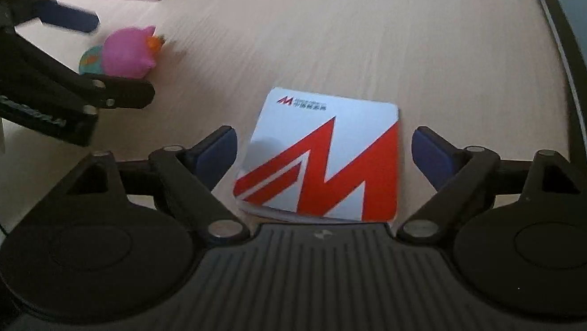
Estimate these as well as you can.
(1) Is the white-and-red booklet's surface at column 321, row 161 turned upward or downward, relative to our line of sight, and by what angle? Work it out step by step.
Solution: Normal (right, down, forward): [-0.09, -0.50, -0.86]
Result: up by 31 degrees
